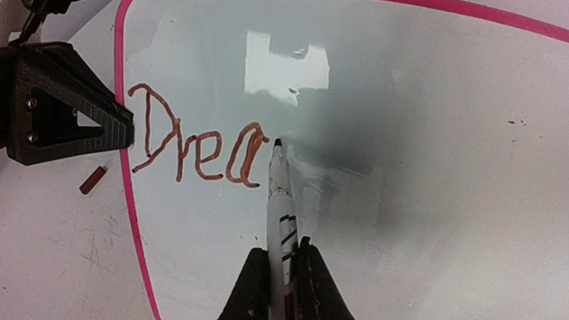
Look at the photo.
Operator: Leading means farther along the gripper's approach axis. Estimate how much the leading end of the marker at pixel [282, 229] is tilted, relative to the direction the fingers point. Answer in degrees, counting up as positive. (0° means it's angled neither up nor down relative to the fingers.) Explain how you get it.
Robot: Ends: upper [279, 139]; lower [285, 319]
Axis, lower to upper (right, down, forward): (-0.03, -0.60, 0.80)
Fingers: (-0.01, -0.60, 0.80)
Result: 0
